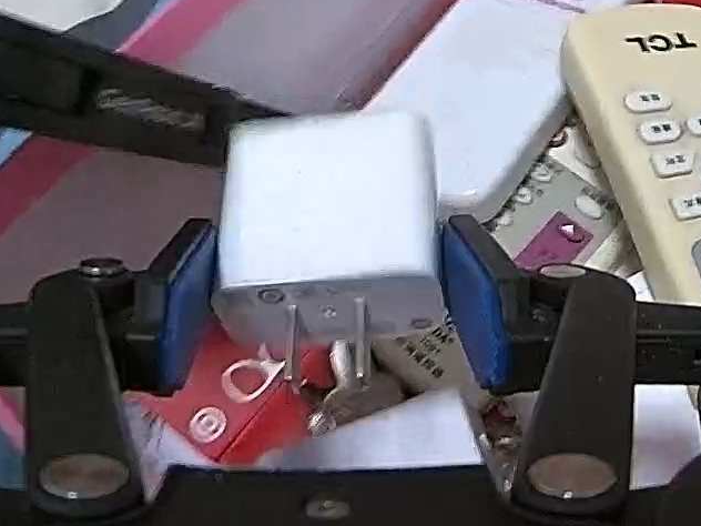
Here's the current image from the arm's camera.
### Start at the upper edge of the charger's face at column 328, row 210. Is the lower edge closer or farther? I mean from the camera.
Closer.

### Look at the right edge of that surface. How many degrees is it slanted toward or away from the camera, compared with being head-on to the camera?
Toward the camera by 8°.

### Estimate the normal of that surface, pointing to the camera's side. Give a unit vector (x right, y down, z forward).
[-0.09, -0.53, -0.85]

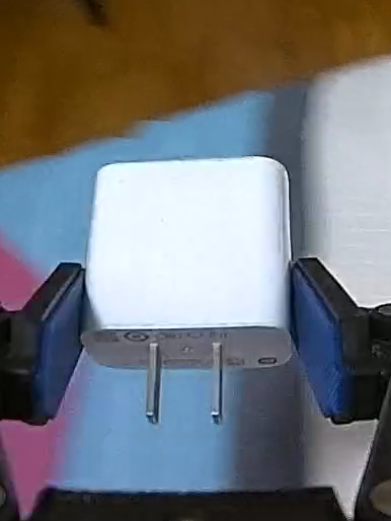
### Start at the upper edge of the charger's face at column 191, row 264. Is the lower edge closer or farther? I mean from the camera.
Closer.

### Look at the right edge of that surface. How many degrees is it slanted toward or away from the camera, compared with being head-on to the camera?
Toward the camera by 7°.

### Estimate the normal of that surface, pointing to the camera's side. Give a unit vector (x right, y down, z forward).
[-0.11, -0.42, -0.90]

